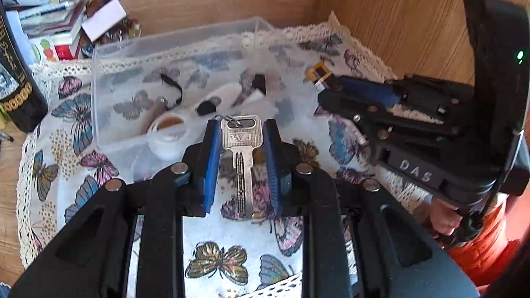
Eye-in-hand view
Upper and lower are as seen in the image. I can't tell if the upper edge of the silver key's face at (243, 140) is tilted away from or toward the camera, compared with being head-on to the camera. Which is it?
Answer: Away.
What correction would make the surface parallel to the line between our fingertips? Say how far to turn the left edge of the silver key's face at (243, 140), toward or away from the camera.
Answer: Turn it 3° away from the camera.
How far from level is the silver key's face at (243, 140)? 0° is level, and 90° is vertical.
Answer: 24°.
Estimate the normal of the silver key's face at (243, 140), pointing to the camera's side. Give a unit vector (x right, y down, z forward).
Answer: [0.16, -0.13, -0.98]
